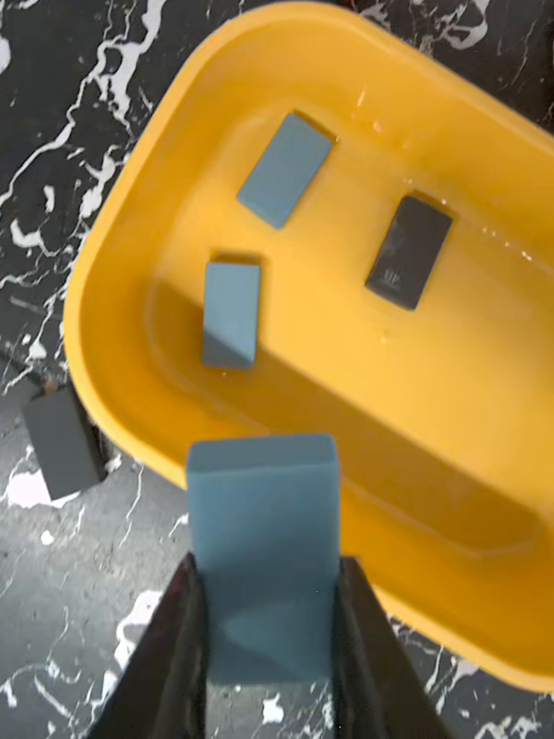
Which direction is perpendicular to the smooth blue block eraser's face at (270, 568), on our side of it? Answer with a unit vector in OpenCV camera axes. x=0.02, y=0.31, z=-0.95
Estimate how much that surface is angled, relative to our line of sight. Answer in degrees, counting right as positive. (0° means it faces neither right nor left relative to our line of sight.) 1
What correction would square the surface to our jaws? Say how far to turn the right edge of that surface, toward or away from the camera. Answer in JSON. {"turn": "toward", "degrees": 1}
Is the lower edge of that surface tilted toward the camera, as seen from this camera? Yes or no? no
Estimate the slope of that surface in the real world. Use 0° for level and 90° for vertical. 11°
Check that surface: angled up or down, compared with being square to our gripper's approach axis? up
